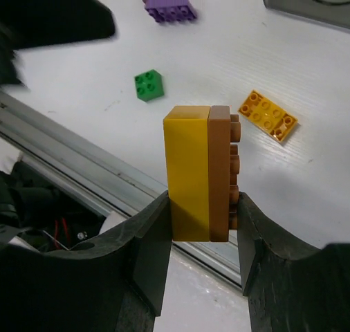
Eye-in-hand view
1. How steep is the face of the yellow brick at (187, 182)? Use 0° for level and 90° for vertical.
29°
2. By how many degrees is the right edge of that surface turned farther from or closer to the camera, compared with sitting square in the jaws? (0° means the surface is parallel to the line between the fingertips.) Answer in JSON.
{"direction": "closer", "degrees": 3}
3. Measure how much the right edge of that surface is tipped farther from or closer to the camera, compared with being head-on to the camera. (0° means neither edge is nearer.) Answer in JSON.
{"direction": "closer", "degrees": 10}
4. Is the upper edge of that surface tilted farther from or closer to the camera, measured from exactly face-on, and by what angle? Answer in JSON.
{"direction": "closer", "degrees": 25}
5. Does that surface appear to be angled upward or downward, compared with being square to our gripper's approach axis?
Up
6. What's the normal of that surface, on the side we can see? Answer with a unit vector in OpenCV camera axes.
[-0.20, 0.37, -0.91]
